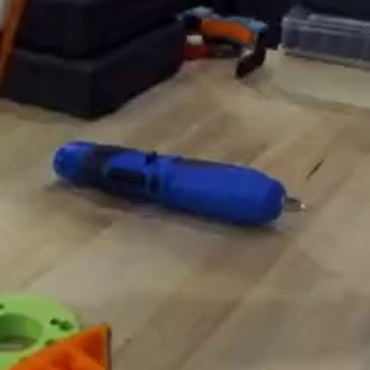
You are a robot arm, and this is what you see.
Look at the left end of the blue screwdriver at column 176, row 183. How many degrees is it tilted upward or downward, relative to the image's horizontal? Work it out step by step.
Ends: left column 54, row 159; right column 301, row 208
Result: up by 11°

